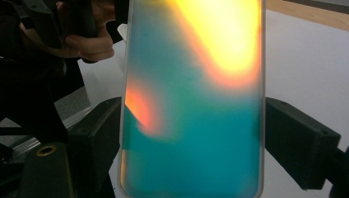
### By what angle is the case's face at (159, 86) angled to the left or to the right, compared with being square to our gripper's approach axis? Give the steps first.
Normal (right, down, forward): (0.00, -0.05, -1.00)
Fingers: (-0.01, -0.31, 0.95)
Result: left by 1°

